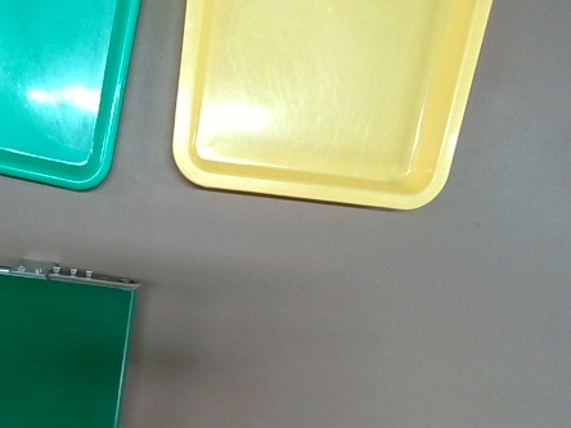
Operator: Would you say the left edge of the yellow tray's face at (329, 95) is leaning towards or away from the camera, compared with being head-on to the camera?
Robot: towards
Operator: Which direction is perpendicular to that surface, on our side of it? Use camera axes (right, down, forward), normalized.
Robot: [0.27, 0.09, -0.96]
